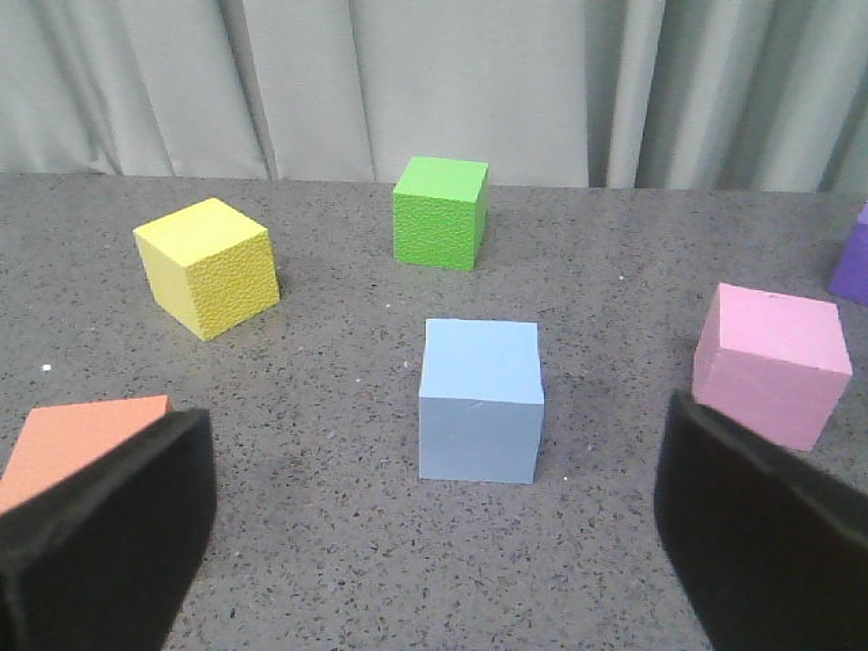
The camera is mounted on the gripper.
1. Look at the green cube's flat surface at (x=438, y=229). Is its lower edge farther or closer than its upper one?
Farther.
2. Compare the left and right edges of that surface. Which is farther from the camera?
Left.
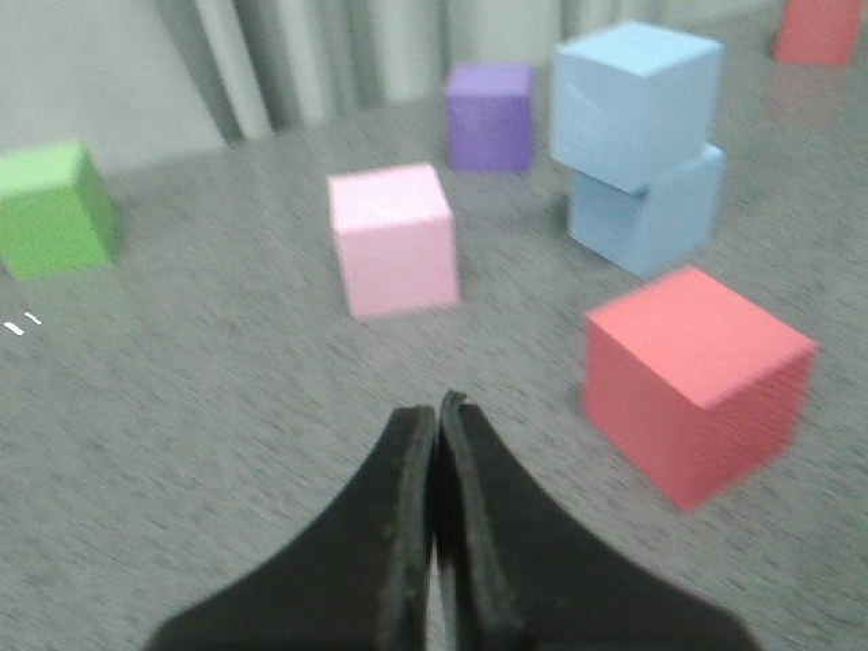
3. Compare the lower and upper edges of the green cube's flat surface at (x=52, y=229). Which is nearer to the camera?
Upper.
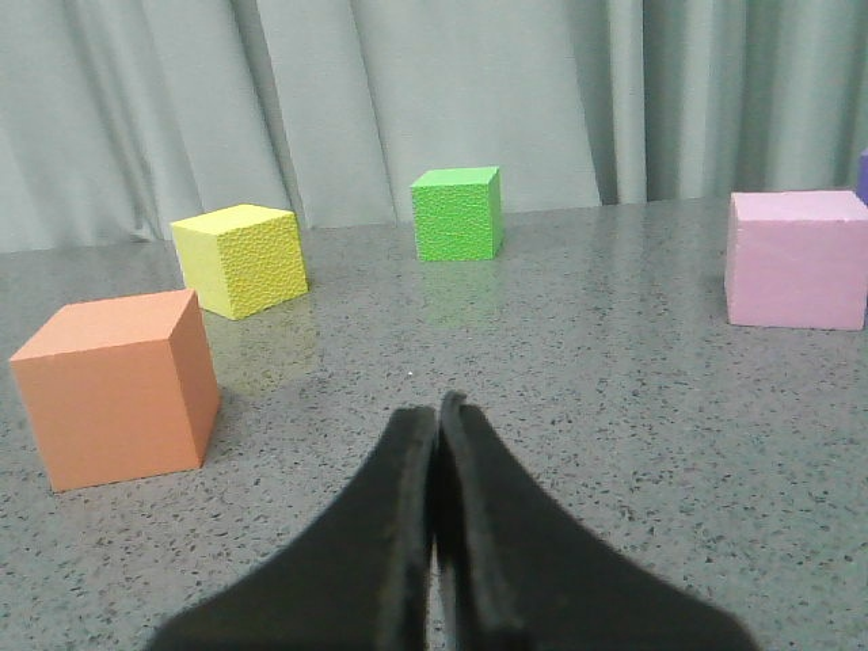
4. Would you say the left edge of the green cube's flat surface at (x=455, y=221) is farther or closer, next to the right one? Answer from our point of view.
Farther.
